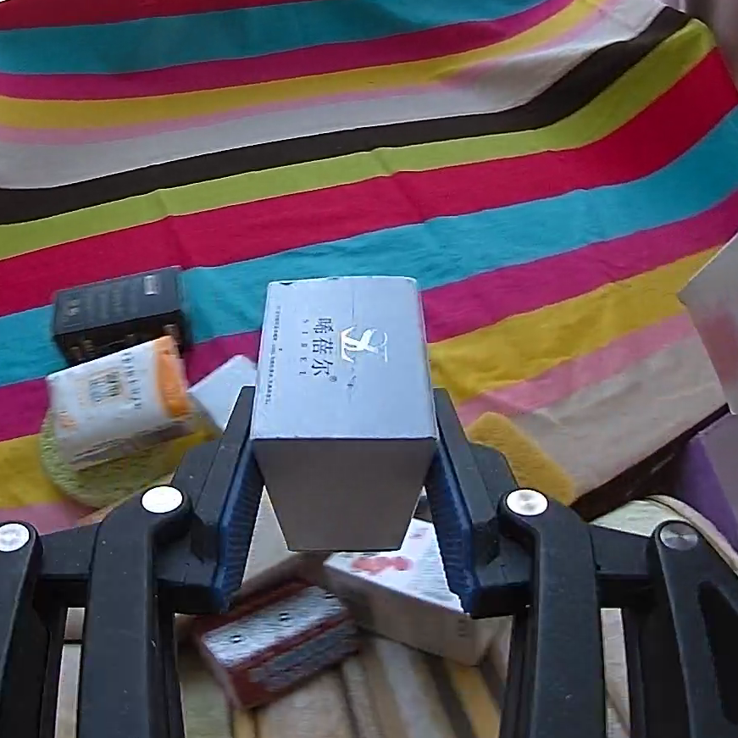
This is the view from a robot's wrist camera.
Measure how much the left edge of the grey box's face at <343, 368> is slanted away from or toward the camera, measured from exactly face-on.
3 deg away

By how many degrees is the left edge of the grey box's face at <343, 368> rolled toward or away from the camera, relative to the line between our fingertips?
4 deg away

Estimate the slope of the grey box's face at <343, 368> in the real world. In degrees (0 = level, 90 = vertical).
4 deg

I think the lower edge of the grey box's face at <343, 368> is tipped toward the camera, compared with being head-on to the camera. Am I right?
Yes

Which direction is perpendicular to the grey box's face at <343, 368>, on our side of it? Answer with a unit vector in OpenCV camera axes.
x=-0.01, y=-0.56, z=-0.83

